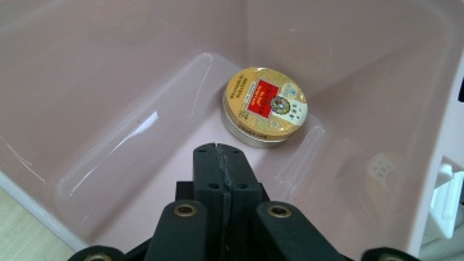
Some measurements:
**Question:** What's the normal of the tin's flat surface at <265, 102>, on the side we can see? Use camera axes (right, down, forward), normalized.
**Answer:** [0.19, -0.49, -0.85]

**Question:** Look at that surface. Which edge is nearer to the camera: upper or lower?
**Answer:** The lower edge.

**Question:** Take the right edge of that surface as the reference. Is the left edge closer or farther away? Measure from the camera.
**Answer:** Closer.

